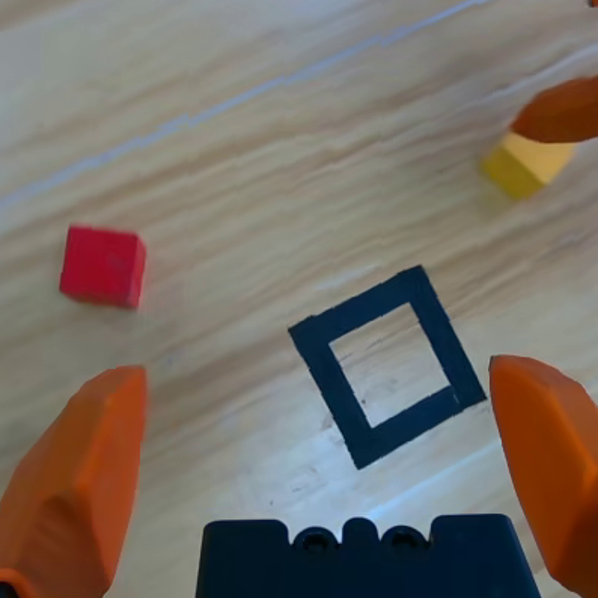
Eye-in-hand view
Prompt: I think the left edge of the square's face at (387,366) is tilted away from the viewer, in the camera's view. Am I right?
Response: No

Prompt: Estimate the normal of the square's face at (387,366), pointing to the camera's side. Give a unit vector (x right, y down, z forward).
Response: [0.14, -0.17, -0.98]

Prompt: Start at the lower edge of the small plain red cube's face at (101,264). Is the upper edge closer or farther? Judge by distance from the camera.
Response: Farther

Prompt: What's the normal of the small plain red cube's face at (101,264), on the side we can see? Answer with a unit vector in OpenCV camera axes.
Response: [0.10, -0.14, -0.99]

